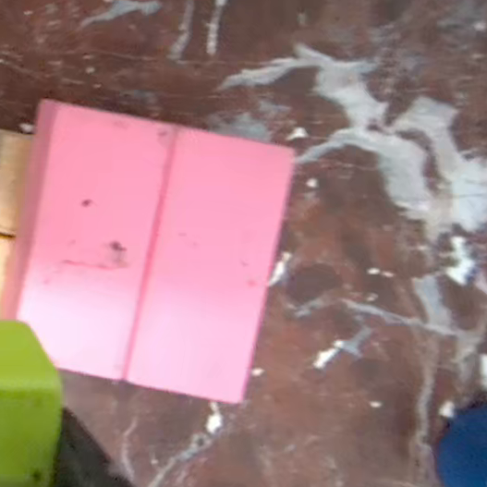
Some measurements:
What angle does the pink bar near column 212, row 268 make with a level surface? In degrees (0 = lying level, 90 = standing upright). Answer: 0°
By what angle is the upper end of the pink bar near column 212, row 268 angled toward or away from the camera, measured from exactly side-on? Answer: 11° toward
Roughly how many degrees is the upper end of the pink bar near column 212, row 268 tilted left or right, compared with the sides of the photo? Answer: 14° right
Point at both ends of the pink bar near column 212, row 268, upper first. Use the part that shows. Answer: column 244, row 137 and column 177, row 404
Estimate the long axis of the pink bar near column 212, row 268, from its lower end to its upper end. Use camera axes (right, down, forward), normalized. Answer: [0.27, -0.95, -0.14]
